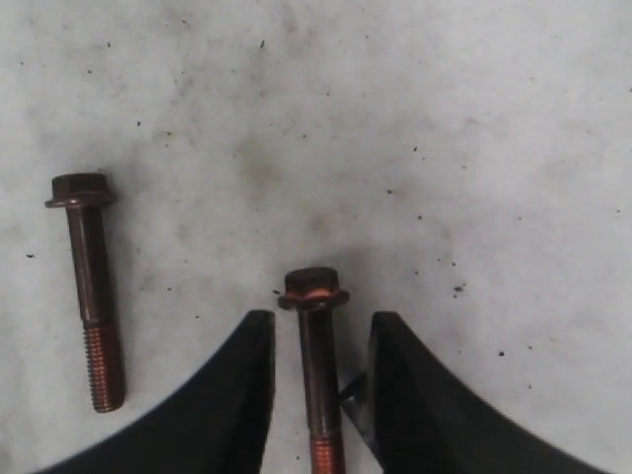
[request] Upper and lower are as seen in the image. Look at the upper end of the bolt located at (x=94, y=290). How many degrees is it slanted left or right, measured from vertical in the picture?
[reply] left by 8°
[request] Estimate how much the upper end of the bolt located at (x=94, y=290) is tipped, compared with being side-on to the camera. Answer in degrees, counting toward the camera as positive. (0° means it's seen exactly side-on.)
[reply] 6
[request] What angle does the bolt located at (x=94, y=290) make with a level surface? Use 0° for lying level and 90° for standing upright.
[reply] 4°
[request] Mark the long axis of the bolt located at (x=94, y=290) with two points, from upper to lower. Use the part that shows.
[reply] (x=78, y=173) and (x=111, y=410)
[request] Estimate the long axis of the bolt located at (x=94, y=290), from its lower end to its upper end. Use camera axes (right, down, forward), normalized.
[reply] (-0.13, -0.99, -0.07)
